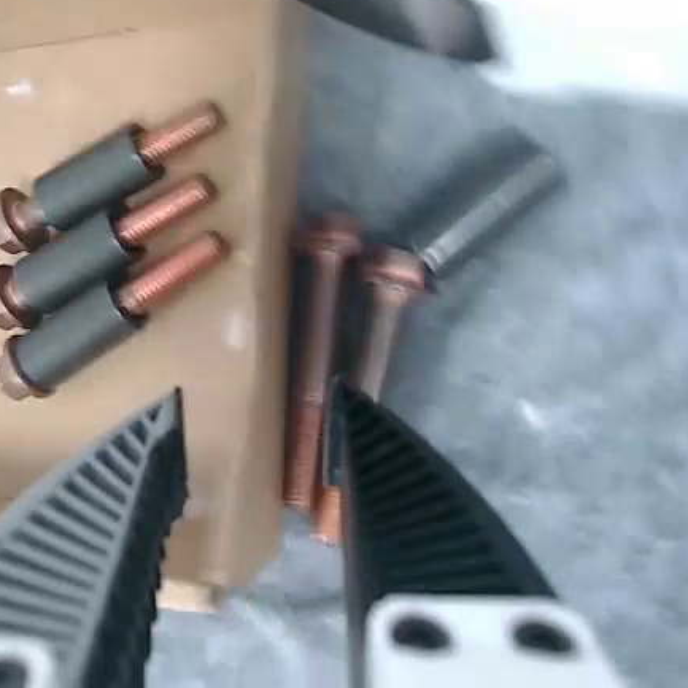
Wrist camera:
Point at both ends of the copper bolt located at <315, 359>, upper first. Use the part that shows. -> <334, 214> and <297, 509>
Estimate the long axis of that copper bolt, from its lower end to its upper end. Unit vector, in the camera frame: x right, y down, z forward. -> [0.13, -0.98, -0.17]
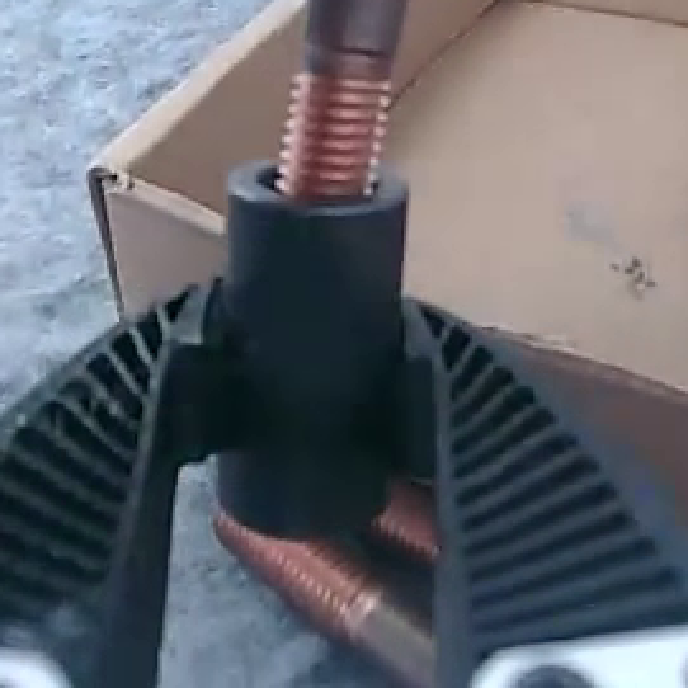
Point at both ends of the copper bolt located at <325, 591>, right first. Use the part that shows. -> <441, 663> and <214, 521>
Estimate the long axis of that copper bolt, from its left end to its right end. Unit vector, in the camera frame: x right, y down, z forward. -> [0.76, 0.33, -0.56]
